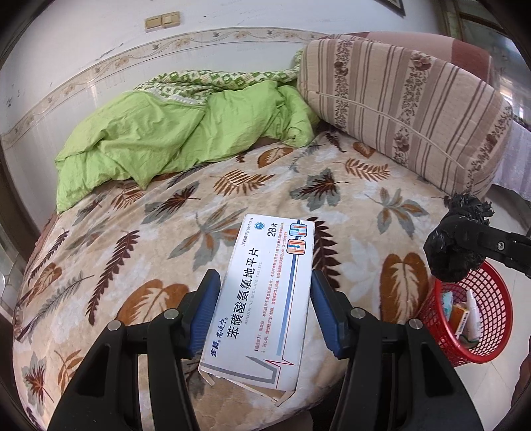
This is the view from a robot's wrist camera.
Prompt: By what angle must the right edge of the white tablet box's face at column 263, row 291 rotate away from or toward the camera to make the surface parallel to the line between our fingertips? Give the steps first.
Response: Normal (right, down, forward): (-0.05, -0.68, -0.73)
Line between the fingertips: (1.00, 0.01, 0.02)
Result: Turn it away from the camera by 4 degrees.

